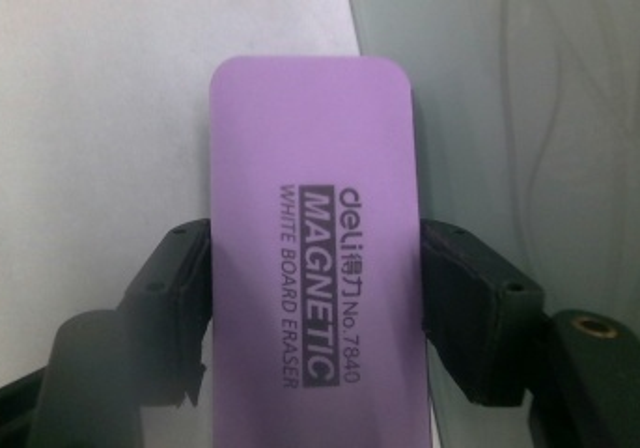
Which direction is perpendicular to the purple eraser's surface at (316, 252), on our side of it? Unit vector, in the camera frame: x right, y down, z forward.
[0.13, -0.08, -0.99]
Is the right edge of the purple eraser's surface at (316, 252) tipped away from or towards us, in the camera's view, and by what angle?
away by 7 deg
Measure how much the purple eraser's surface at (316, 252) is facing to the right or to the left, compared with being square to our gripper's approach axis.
right by 1 deg
